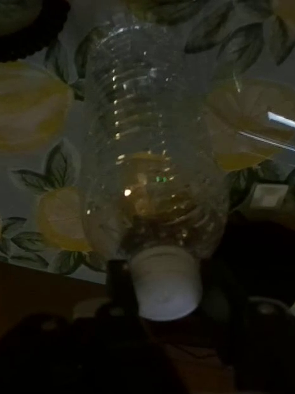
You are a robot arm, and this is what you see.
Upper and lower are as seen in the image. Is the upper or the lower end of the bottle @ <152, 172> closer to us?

Lower

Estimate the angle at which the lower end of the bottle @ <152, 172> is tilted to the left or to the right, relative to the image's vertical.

Right by 8 degrees

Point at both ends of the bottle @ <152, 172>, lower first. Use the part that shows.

<173, 319> and <129, 13>

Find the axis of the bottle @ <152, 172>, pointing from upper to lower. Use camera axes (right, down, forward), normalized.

[0.10, 0.74, -0.67]

